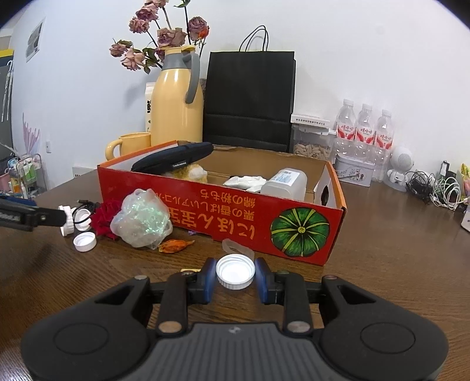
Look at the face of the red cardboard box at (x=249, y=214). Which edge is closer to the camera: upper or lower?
upper
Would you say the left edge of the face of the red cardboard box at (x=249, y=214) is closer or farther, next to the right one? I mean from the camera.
farther
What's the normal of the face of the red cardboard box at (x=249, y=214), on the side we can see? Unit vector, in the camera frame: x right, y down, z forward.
[-0.32, 0.37, -0.87]
